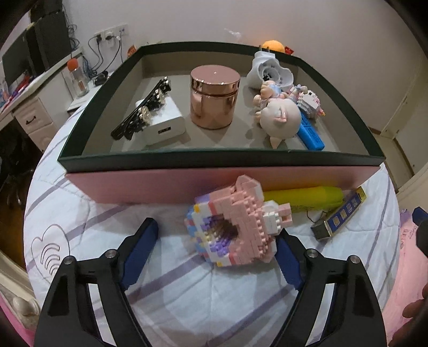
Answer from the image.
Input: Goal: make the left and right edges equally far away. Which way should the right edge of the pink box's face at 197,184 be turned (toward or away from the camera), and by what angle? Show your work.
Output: Normal (right, down, forward): [0.08, 0.83, -0.55]
Result: turn it toward the camera by 3°
